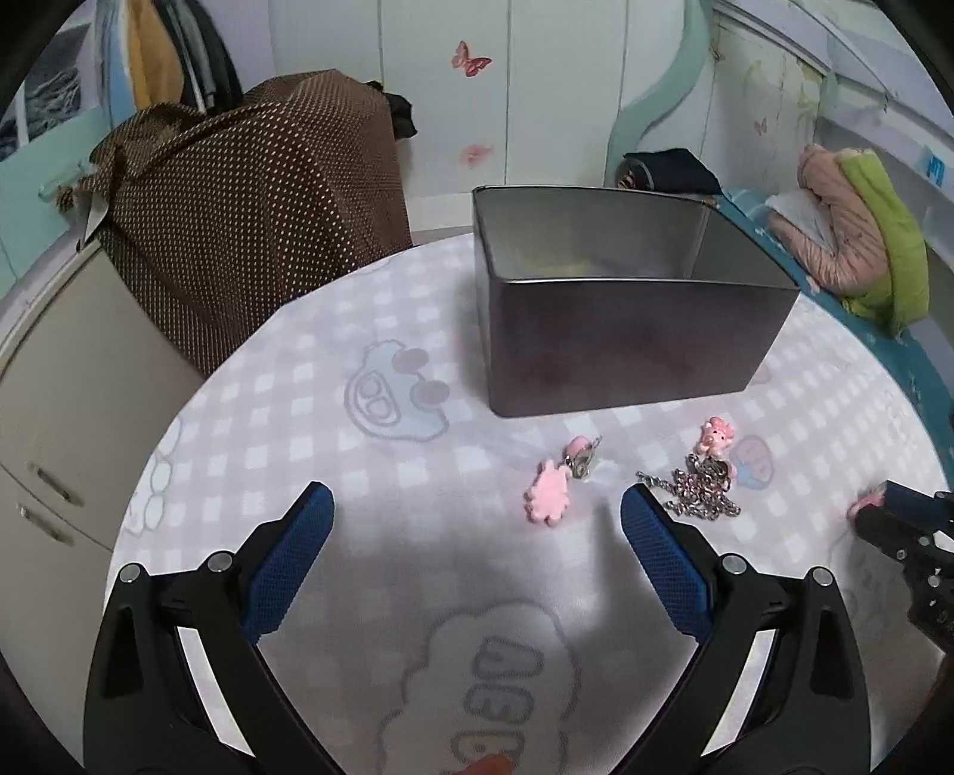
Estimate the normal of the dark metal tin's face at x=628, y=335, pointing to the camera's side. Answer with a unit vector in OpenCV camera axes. (0.07, 0.76, -0.65)
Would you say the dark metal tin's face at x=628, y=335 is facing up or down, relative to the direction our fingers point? Down
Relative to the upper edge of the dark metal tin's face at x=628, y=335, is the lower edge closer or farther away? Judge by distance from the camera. Farther away
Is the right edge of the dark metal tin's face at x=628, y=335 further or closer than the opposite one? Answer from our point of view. Further
